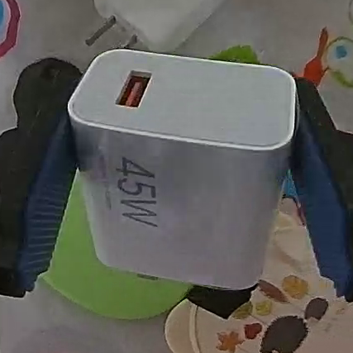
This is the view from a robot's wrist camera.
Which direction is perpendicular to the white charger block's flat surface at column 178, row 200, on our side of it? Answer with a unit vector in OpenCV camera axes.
(-0.21, 0.68, -0.70)

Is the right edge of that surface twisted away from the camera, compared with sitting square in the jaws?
No

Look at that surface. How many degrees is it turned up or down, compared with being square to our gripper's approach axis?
Down by 4 degrees

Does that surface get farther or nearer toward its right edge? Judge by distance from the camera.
Nearer

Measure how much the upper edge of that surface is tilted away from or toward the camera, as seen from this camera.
Toward by 47 degrees

